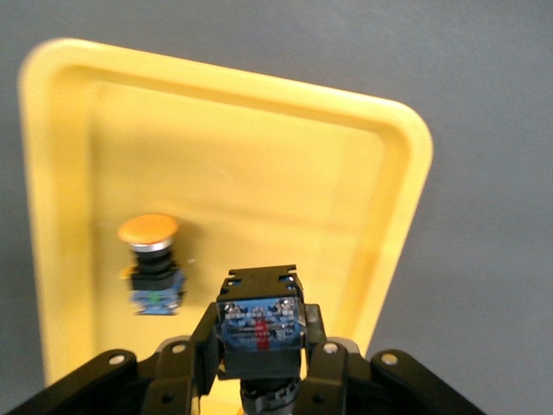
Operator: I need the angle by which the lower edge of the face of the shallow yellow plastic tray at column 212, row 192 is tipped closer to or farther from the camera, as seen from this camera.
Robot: Farther by 18°.
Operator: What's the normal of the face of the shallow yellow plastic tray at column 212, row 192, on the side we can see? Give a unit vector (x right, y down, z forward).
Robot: (-0.01, 0.35, -0.94)
